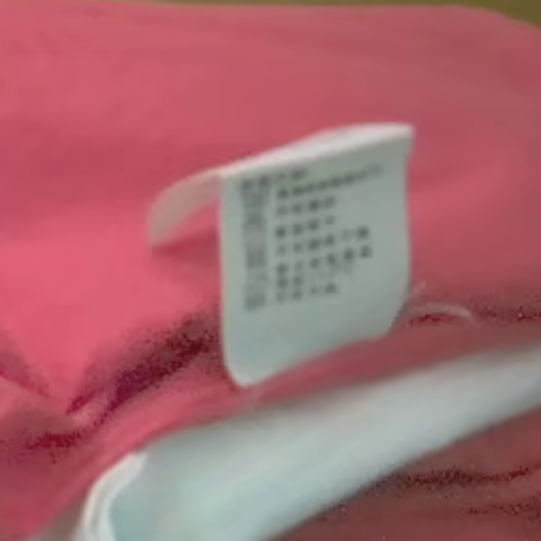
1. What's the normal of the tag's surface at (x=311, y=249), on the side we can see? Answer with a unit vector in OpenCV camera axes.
[0.53, 0.28, -0.80]
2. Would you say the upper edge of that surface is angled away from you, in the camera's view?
No
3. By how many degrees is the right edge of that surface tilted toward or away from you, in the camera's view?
Away by 35 degrees
